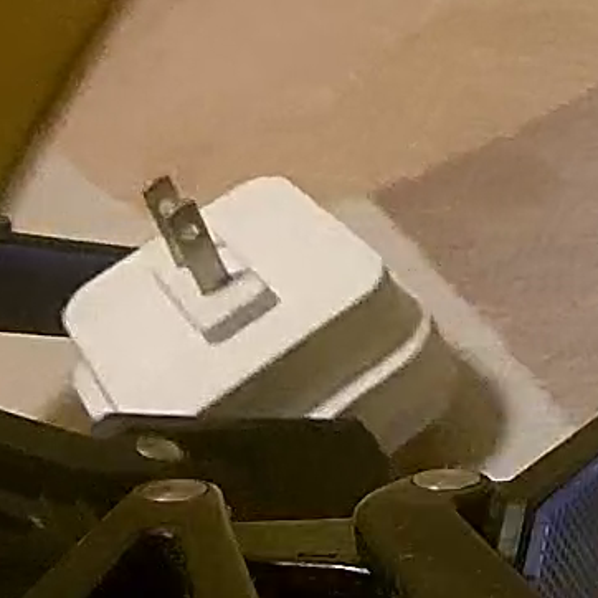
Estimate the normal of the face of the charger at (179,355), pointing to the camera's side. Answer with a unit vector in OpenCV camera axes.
x=-0.33, y=-0.71, z=-0.62
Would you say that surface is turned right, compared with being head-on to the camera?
no
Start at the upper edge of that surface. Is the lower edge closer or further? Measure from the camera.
closer
